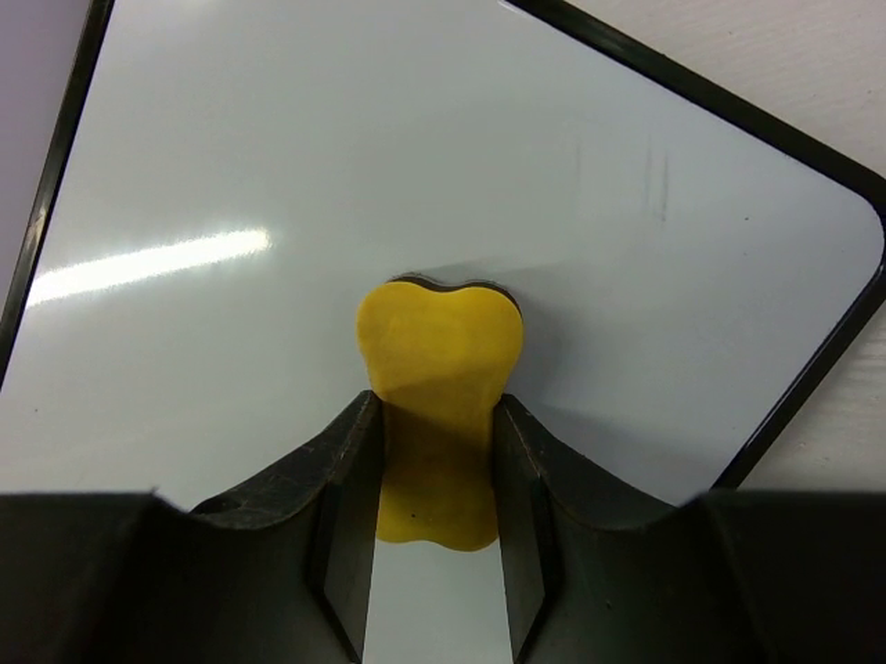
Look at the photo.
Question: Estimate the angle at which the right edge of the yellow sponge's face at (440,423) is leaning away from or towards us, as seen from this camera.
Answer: 6° towards

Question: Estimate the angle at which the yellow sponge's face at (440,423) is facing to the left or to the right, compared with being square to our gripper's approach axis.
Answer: 7° left

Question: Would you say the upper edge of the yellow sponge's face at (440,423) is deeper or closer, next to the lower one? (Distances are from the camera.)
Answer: closer

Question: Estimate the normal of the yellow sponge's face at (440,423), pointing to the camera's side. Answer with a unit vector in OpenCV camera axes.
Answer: [-0.09, 0.30, -0.95]

